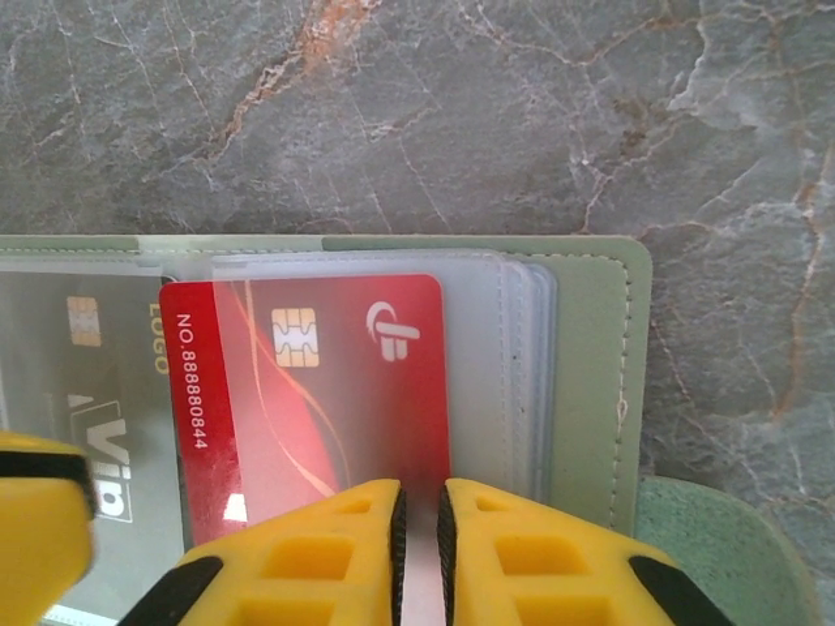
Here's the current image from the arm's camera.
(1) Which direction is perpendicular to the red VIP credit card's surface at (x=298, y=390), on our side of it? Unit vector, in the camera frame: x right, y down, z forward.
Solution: [-0.19, 0.19, -0.96]
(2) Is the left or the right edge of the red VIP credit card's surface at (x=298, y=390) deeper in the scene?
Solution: left
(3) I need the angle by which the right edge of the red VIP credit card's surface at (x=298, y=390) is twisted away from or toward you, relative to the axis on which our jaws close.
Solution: 10° toward
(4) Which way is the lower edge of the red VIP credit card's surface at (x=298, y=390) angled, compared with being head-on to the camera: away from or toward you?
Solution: away
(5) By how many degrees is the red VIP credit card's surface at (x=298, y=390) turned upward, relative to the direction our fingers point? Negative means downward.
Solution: 15
